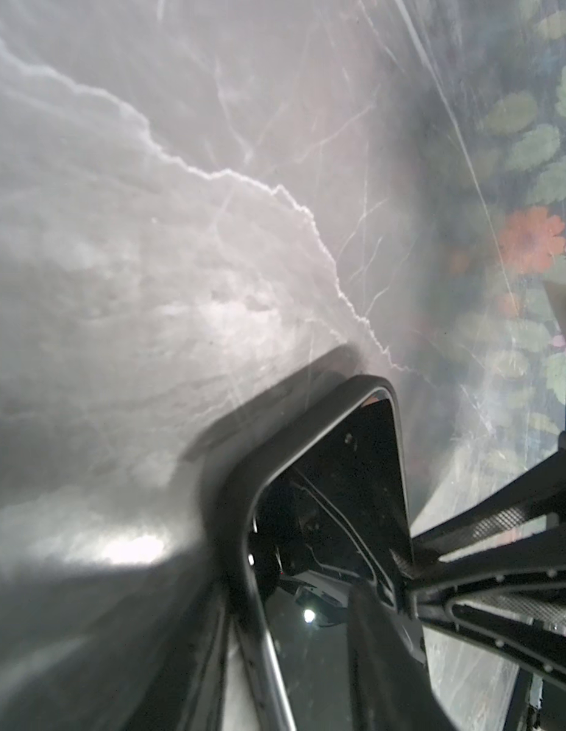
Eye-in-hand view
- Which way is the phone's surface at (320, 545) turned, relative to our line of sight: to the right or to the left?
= Right.
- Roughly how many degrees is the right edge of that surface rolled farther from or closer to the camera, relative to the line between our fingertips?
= Farther by 42 deg.
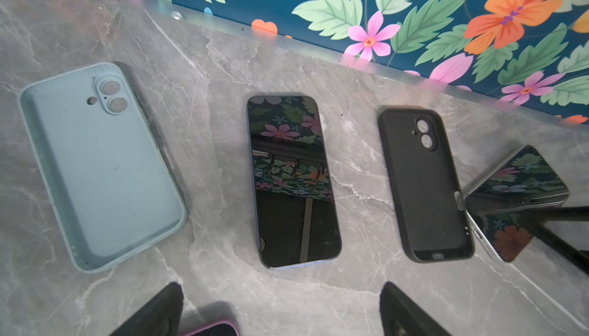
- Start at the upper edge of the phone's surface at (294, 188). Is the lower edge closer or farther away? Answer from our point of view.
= Closer.
